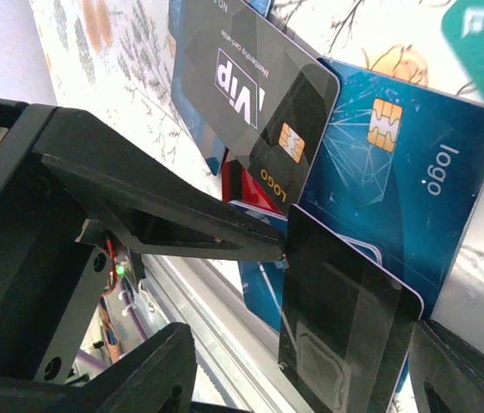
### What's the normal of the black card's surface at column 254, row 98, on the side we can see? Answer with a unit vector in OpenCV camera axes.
[-0.86, 0.26, -0.45]

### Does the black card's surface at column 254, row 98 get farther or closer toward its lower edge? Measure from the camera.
farther

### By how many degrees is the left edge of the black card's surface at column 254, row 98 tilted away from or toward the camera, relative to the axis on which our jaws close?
away by 49 degrees

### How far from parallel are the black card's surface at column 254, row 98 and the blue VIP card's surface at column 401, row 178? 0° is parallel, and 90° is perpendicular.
1 degree

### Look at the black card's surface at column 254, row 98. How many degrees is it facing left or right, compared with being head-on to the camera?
left by 58 degrees

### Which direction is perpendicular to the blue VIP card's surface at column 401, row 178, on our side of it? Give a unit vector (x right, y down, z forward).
[-0.85, 0.27, -0.46]

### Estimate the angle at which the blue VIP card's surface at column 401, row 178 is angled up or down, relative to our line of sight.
down by 16 degrees

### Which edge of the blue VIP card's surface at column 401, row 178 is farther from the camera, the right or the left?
left

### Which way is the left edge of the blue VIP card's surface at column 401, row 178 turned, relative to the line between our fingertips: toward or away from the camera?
away

